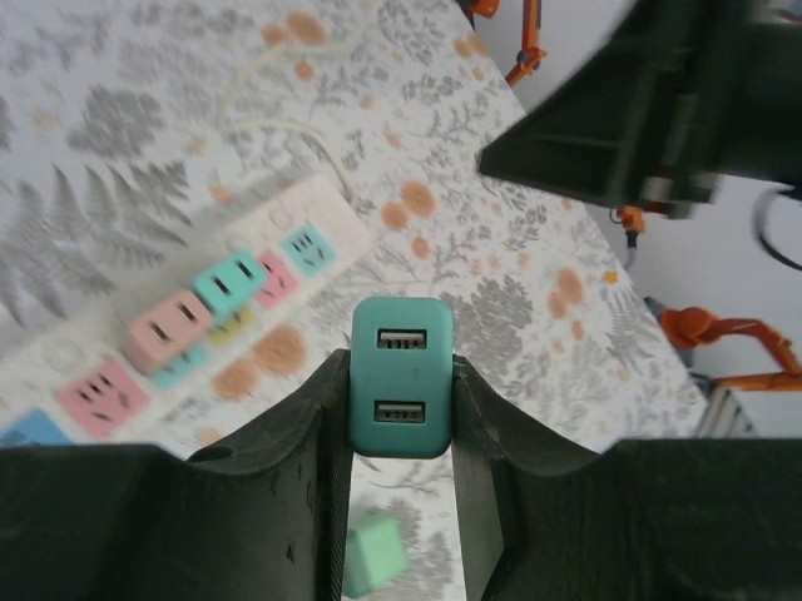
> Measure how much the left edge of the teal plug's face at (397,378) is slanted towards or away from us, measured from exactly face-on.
0 degrees
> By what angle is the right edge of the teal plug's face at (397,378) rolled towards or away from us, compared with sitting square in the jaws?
Away by 1 degree
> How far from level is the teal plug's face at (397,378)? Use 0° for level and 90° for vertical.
33 degrees
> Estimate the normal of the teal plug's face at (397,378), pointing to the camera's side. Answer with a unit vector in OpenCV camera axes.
x=0.01, y=-0.18, z=-0.98
